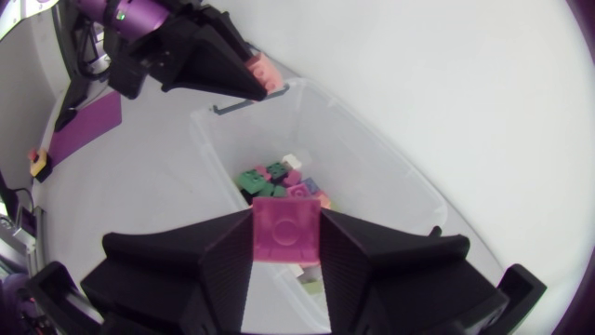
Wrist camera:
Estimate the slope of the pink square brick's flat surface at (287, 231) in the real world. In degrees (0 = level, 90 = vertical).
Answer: 33 degrees
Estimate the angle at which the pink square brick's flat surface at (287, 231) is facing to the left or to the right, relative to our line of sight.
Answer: Left by 3 degrees
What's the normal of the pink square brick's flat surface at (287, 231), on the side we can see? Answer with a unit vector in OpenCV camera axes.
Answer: (-0.01, -0.09, -1.00)
